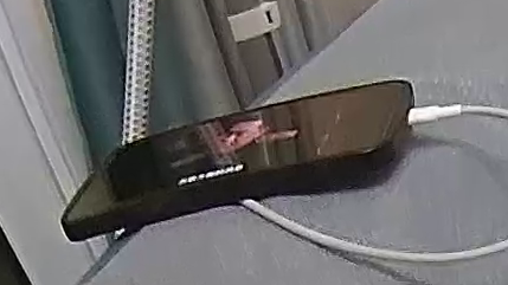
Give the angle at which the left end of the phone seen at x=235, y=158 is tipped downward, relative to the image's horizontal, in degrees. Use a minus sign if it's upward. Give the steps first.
Ends: left x=59, y=209; right x=416, y=121
Result: 14
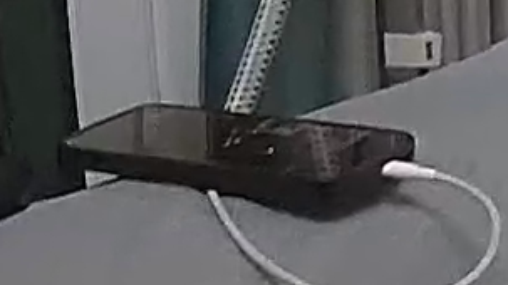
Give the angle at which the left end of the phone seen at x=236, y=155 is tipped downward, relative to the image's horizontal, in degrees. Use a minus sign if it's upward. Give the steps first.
Ends: left x=64, y=132; right x=408, y=181
Result: -8
